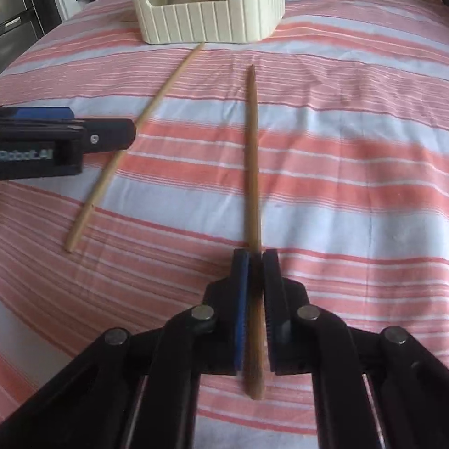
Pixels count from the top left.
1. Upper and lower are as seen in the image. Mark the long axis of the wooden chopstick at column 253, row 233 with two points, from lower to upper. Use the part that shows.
column 257, row 399 and column 250, row 65
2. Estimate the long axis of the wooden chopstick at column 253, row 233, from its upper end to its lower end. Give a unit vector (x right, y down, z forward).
x=-0.04, y=0.87, z=-0.49
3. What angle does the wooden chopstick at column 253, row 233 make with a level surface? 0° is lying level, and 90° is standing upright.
1 degree
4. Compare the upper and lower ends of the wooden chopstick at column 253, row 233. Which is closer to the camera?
Lower
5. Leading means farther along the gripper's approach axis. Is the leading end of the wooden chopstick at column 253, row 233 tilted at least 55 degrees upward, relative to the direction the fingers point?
Nope
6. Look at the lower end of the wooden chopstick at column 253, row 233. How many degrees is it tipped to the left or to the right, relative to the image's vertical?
Right by 1 degree
